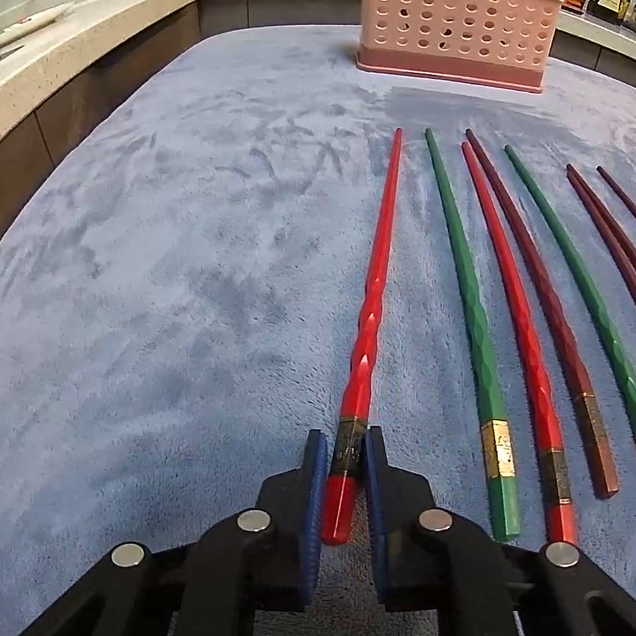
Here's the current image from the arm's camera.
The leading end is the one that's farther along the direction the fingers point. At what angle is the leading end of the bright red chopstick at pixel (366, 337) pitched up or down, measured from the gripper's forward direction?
Up by 39 degrees
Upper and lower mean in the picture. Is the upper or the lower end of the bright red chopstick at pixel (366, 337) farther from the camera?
Upper
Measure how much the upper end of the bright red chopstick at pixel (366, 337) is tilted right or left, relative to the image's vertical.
Right by 9 degrees
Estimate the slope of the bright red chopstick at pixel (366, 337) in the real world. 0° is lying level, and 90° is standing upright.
0 degrees
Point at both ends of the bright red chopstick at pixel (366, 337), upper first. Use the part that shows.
(399, 128) and (330, 545)
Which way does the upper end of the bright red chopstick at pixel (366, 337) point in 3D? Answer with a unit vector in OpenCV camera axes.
x=0.20, y=-0.78, z=0.59
